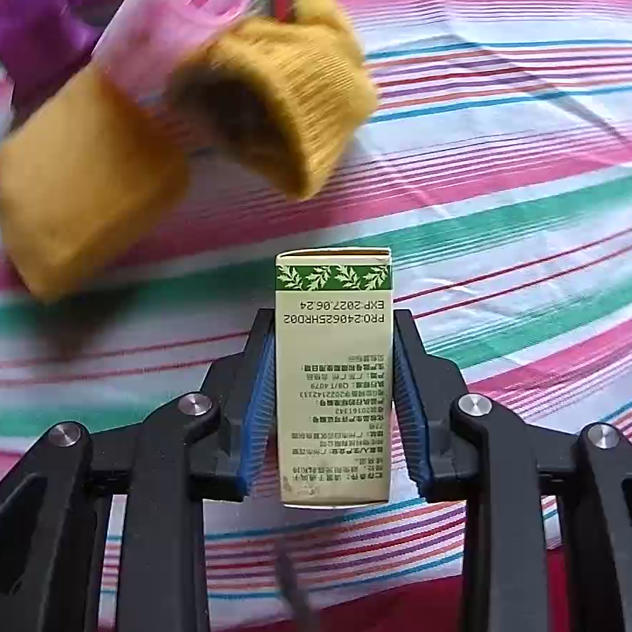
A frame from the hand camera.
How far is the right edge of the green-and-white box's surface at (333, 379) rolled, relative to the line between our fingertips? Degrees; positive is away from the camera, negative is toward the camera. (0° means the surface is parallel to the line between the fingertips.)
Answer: 1
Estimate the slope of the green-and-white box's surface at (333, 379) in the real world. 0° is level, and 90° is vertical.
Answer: 4°.
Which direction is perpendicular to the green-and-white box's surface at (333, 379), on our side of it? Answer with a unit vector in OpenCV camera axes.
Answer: [-0.02, 0.05, -1.00]
